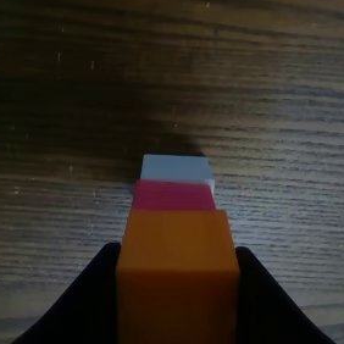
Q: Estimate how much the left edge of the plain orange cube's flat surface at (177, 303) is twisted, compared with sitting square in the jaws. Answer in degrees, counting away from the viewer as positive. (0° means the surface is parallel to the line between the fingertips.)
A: -1
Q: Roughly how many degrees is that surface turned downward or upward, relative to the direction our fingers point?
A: 16 deg up.
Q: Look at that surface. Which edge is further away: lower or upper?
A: Lower.
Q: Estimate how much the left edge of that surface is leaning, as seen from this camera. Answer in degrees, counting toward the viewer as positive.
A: 1
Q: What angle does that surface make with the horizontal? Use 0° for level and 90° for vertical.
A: 3 deg.
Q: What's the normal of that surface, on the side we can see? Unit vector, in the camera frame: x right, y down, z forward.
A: [0.00, 0.29, -0.96]
